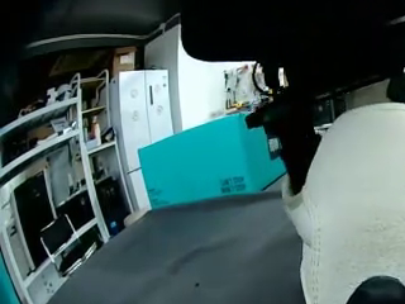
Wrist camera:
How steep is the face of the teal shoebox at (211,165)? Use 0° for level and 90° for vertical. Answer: 90°.
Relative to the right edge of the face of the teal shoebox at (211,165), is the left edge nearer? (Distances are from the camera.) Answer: No.
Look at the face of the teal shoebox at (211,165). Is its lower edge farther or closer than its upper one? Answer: Farther.
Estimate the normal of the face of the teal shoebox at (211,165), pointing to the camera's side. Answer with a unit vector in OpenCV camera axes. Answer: (-0.62, 0.19, -0.76)
